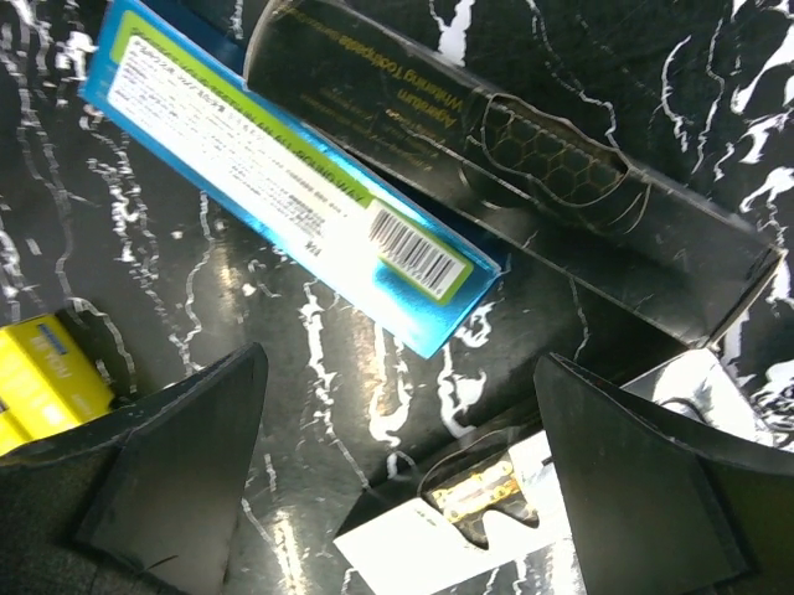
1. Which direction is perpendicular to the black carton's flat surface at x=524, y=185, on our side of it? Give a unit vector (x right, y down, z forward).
(-0.26, 0.24, -0.94)
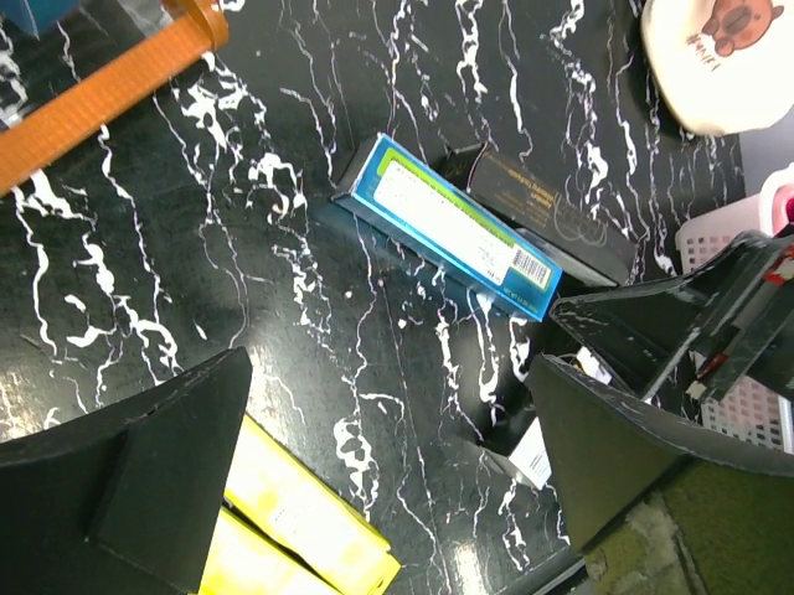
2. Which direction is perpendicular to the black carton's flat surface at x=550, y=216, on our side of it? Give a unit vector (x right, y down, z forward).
(0.46, 0.02, -0.89)
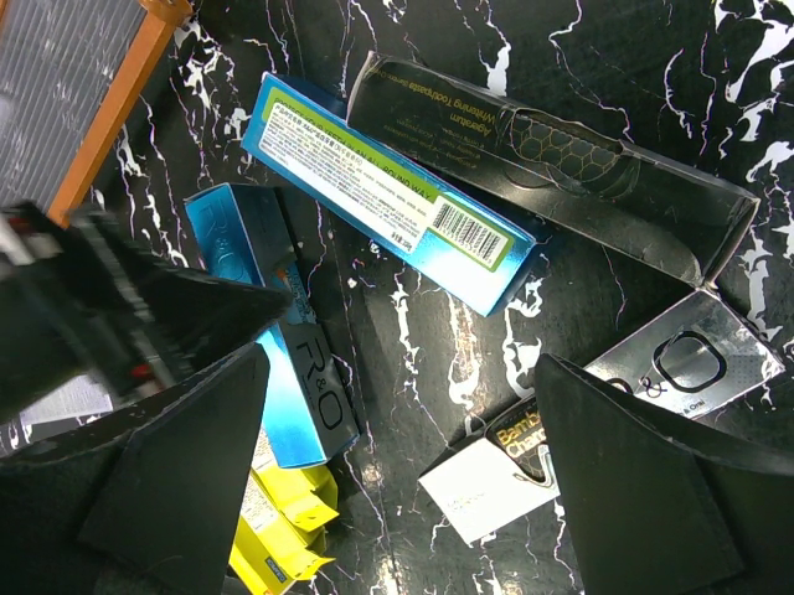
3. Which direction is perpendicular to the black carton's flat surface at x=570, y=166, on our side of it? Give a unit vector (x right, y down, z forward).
(-0.45, 0.16, -0.88)
